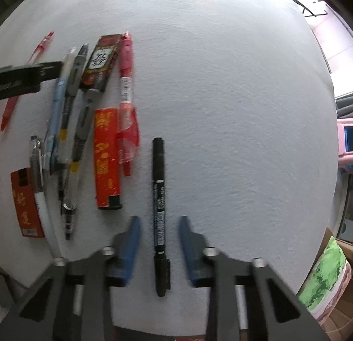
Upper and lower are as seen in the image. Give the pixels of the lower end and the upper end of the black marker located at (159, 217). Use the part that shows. (162, 297) and (157, 137)
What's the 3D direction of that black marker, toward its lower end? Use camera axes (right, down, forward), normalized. x=0.03, y=1.00, z=0.01
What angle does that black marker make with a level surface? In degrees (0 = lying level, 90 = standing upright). 2°
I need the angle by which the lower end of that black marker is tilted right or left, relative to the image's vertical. 2° right
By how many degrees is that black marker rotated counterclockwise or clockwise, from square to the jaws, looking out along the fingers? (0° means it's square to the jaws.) 2° counterclockwise
